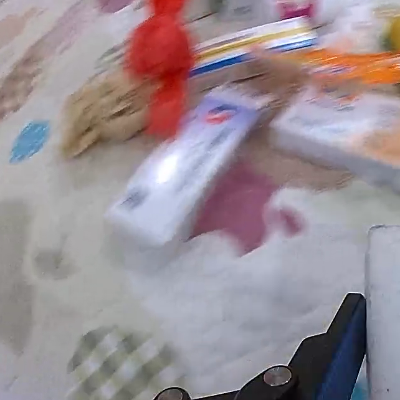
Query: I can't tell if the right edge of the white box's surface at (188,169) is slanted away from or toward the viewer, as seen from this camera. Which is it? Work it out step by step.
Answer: Normal (right, down, forward): [-0.16, -0.62, -0.77]
Result: toward
